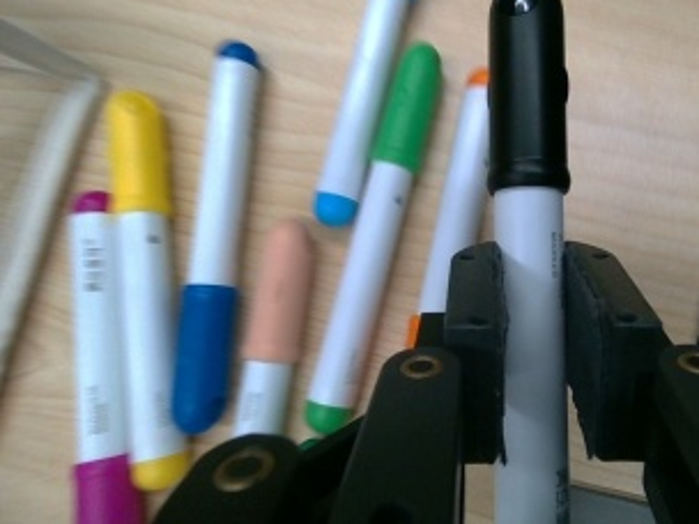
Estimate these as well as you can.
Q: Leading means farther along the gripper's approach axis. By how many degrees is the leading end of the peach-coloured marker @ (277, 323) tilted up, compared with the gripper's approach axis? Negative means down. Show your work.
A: Ends: upper (296, 219); lower (255, 436)
Axis, lower to upper (right, down, forward): [0.16, -0.98, 0.10]
Fingers: [0.25, -0.33, 0.91]
Result: 62
